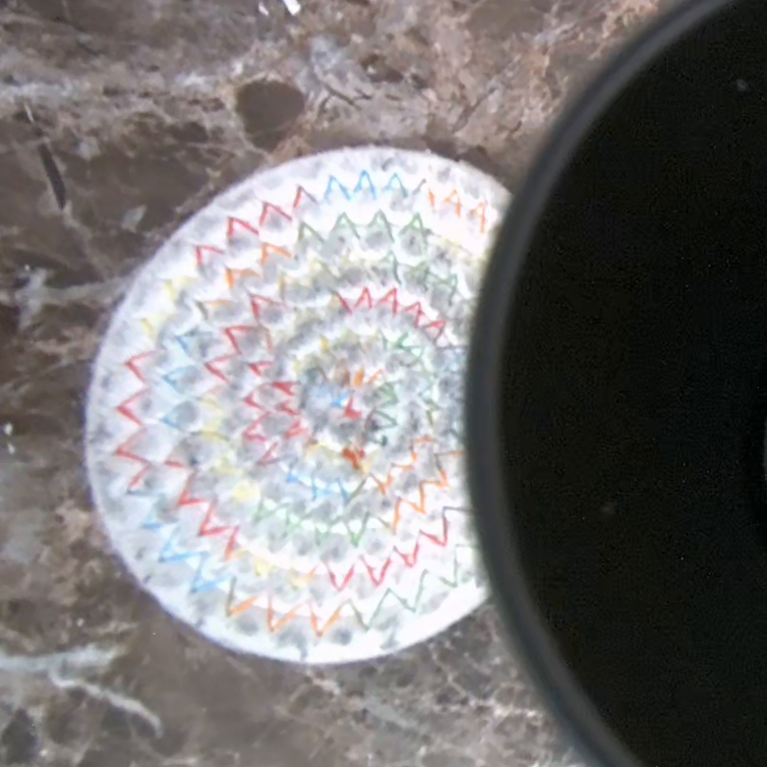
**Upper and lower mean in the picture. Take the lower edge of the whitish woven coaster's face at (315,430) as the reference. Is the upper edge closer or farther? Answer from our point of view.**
Farther

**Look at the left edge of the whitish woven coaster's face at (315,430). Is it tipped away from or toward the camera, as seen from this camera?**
Away from the camera

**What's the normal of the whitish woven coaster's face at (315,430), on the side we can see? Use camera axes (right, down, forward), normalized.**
[-0.60, -0.16, -0.78]

